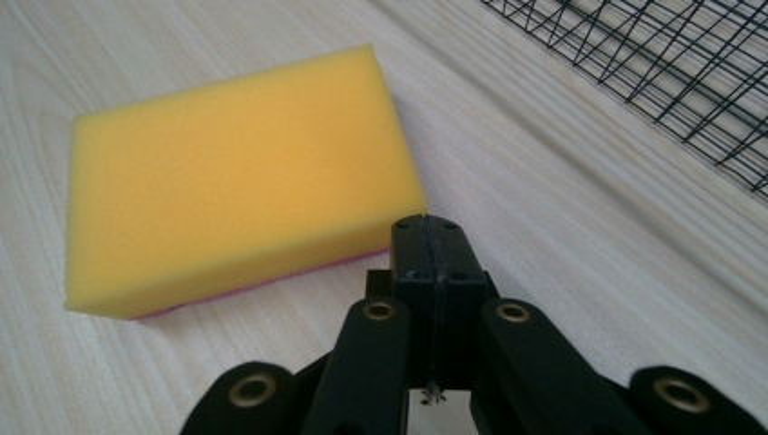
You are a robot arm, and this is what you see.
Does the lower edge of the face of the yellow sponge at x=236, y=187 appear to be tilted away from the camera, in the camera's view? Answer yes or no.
no
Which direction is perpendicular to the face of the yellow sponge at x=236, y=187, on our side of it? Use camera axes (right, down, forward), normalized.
x=-0.06, y=-0.37, z=-0.93
